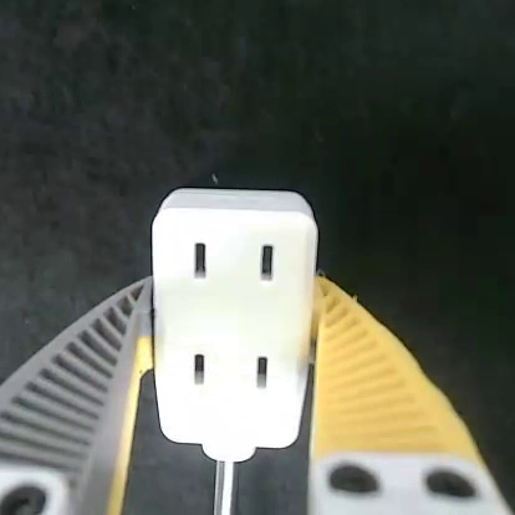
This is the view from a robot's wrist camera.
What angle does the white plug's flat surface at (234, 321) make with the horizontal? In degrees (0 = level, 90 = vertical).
2 deg.

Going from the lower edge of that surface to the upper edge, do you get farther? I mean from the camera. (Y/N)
N

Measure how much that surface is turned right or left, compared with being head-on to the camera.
3 deg left.

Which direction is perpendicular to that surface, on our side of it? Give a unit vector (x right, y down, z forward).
x=0.00, y=0.35, z=-0.94

